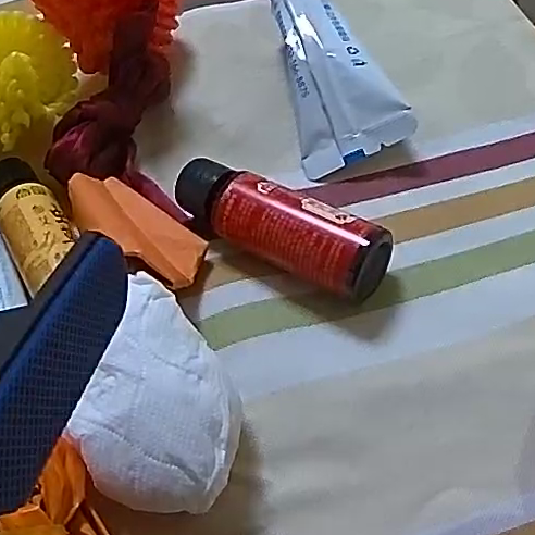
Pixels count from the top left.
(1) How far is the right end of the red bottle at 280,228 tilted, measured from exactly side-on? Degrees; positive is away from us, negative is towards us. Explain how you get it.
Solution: Ends: right 386,274; left 176,177
Axis, left to right (right, down, forward): (0.80, 0.39, -0.46)
Result: -29
